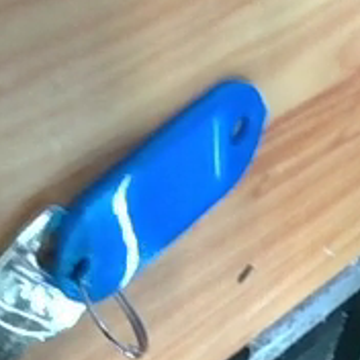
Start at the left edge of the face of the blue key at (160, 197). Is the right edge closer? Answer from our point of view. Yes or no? No.
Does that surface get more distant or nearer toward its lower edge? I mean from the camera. More distant.
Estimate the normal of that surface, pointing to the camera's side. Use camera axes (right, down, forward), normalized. (0.75, 0.40, -0.53)
